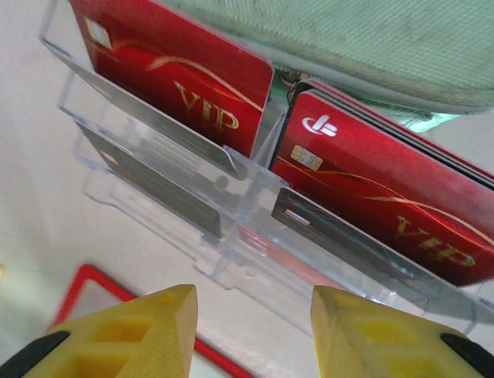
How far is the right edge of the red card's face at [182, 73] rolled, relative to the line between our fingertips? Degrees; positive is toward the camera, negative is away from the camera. 29
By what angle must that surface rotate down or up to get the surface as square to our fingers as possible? turn it up by 28°
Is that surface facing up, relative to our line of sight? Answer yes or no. no
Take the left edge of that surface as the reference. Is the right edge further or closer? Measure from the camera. closer
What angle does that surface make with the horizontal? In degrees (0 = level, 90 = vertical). 52°
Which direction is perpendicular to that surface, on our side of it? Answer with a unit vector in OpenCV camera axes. x=-0.50, y=0.71, z=-0.49
